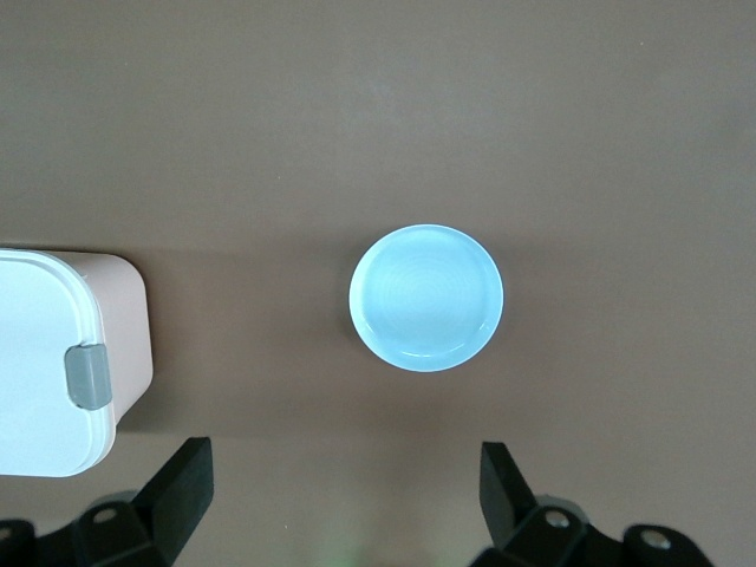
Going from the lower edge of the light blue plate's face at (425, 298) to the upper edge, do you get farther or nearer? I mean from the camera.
Nearer.

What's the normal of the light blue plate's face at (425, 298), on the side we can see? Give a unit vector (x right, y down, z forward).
[-0.05, 0.24, -0.97]

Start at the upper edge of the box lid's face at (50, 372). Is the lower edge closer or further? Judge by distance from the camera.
Further.

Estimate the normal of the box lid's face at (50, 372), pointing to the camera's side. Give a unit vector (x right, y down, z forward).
[-0.04, 0.23, -0.97]

